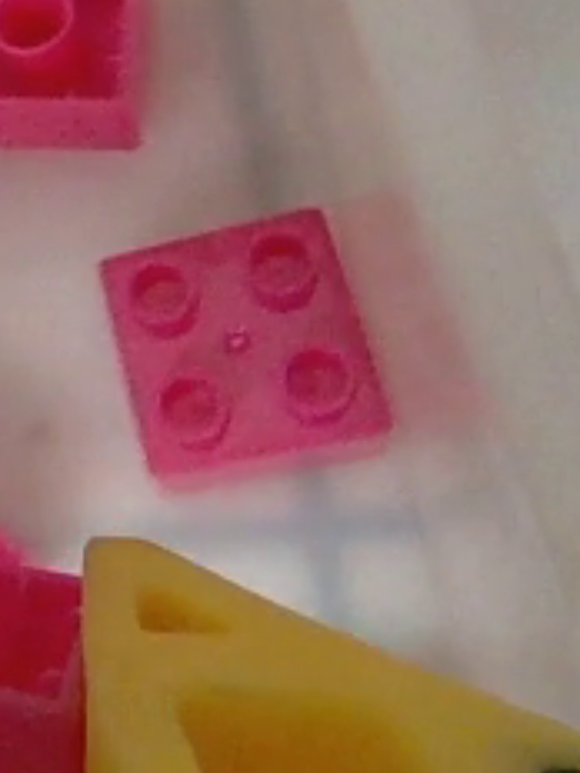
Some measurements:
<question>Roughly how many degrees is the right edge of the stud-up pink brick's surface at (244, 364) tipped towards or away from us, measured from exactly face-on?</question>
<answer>towards us by 4 deg</answer>
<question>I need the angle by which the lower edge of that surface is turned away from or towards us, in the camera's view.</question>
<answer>towards us by 11 deg</answer>
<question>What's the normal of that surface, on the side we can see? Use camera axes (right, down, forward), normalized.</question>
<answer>x=-0.04, y=-0.18, z=-0.98</answer>
